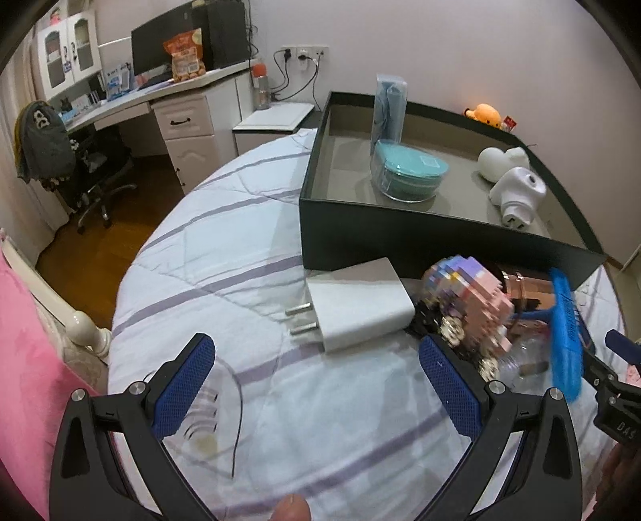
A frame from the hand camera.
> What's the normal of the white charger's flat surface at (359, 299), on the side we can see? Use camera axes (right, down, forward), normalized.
[-0.06, -0.61, -0.79]
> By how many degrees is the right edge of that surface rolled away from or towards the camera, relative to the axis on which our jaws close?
5° towards
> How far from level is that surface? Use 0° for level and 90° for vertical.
5°
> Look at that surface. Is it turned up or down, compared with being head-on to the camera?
Up
